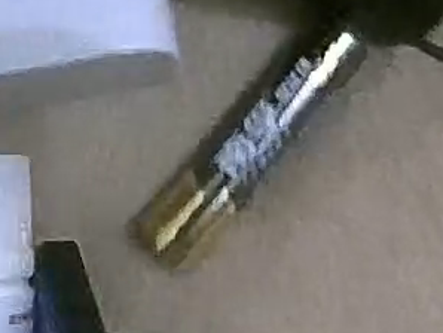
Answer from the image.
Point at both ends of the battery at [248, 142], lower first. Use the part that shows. [148, 256] and [344, 25]
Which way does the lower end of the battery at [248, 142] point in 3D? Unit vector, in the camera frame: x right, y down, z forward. x=-0.66, y=0.75, z=0.10
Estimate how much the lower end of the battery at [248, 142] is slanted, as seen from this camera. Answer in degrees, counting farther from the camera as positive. 4
